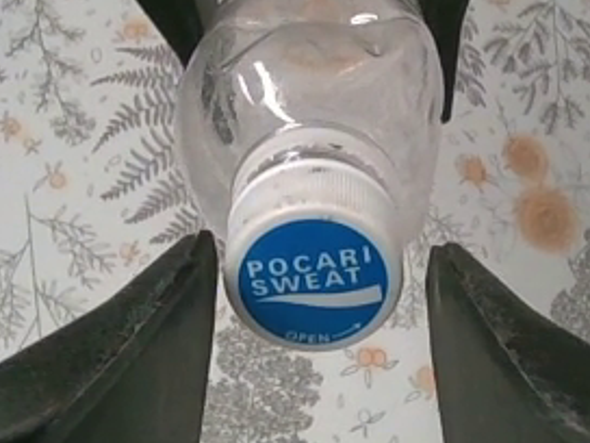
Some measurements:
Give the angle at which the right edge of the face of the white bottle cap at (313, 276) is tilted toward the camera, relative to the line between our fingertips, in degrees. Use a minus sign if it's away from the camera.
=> -2
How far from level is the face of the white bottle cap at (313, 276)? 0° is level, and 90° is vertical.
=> 47°
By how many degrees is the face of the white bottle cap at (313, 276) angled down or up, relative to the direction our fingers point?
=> up by 28°
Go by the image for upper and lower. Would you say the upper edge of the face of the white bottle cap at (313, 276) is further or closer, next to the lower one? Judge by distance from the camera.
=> closer
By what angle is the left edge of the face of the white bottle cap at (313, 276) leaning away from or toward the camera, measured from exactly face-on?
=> toward the camera by 1°
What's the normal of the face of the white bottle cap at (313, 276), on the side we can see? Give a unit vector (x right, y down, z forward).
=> (-0.01, 0.44, -0.90)
